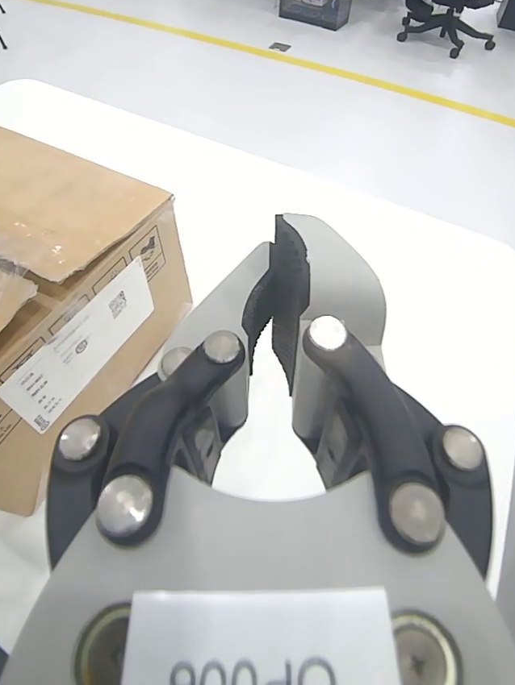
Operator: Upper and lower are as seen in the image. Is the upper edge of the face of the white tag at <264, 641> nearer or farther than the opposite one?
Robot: Farther.
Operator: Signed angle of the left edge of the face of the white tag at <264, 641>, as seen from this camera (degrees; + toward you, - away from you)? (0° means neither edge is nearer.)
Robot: -1
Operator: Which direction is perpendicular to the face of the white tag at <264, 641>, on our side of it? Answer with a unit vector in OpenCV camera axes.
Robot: [-0.02, -0.72, -0.69]
